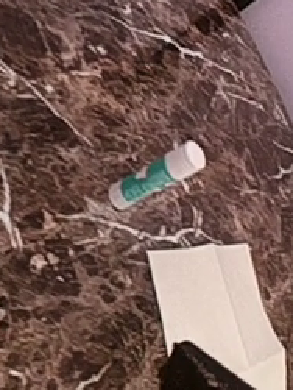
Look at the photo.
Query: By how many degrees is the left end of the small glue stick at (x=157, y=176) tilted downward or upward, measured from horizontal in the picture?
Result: Down by 27°.
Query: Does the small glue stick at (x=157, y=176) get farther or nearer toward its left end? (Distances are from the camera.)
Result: Farther.
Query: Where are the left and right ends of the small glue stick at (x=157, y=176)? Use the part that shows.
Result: (x=110, y=200) and (x=203, y=151)
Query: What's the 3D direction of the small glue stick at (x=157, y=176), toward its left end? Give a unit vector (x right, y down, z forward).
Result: x=-0.73, y=0.34, z=0.59
